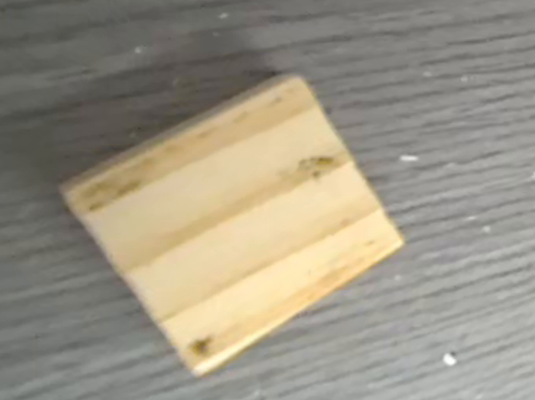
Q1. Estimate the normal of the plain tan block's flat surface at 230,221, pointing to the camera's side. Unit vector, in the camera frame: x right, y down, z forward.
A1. [0.14, 0.08, -0.99]

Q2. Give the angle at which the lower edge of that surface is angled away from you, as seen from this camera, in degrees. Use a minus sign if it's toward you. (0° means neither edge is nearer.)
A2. 5

